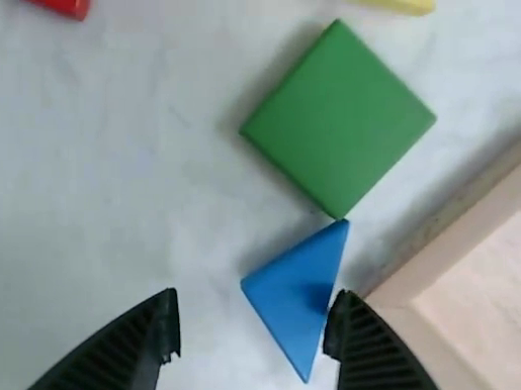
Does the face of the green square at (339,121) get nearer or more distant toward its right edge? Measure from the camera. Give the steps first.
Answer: Normal (right, down, forward): x=0.15, y=0.08, z=-0.99
Result: More distant.
